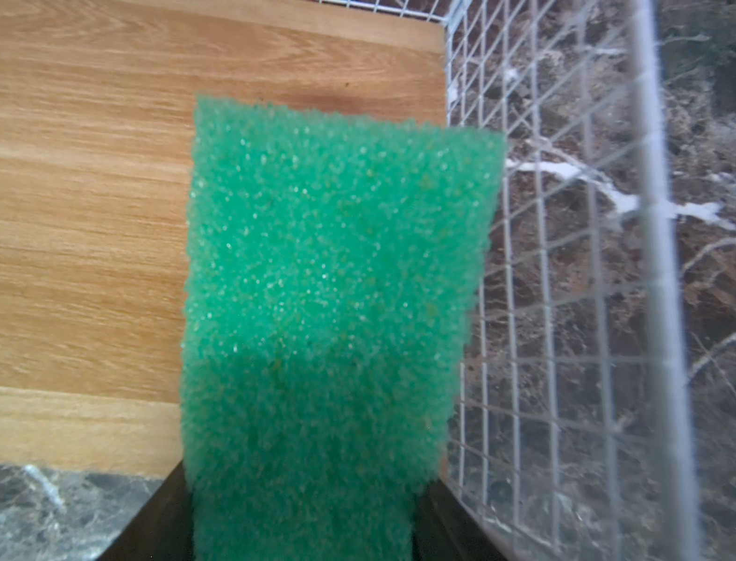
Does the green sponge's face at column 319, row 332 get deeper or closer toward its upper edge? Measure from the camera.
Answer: closer
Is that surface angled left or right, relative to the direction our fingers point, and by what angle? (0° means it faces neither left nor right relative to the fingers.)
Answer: 2 degrees left
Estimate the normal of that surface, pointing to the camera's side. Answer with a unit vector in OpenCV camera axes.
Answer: (0.18, 0.08, -0.98)
